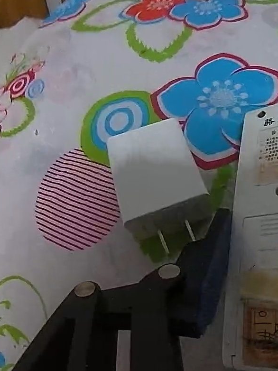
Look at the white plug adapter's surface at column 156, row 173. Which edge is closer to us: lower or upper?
The lower edge.
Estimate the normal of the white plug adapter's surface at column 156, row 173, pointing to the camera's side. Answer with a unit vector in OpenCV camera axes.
[-0.24, -0.47, -0.85]
